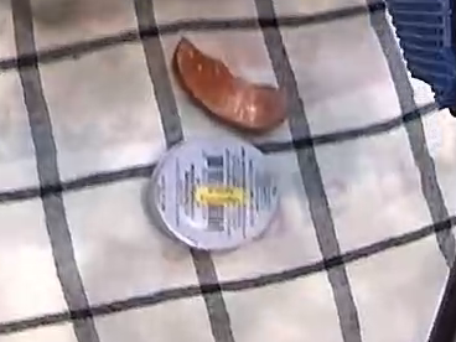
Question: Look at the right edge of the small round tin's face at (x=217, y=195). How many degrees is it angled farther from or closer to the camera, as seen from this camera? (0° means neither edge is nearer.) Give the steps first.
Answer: Normal (right, down, forward): (0.23, -0.01, -0.97)
Result: 13 deg farther from the camera

